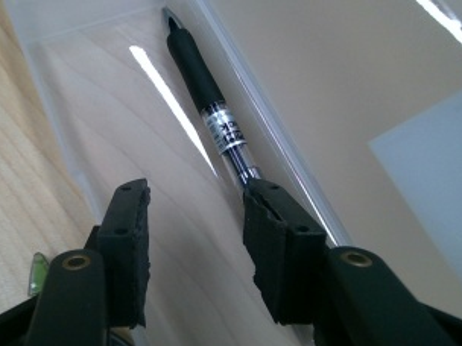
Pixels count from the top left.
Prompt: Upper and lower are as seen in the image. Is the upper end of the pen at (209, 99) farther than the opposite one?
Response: Yes.

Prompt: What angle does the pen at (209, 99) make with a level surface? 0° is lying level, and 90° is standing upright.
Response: 1°.

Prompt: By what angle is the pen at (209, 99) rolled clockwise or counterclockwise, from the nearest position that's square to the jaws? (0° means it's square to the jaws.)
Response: 26° CCW.

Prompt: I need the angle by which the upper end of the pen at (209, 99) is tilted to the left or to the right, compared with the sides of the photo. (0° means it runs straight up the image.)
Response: 26° left.

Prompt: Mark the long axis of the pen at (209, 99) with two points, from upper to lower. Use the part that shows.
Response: (164, 8) and (250, 183)

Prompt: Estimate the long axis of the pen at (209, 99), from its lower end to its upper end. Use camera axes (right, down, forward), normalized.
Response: x=-0.42, y=-0.89, z=0.19

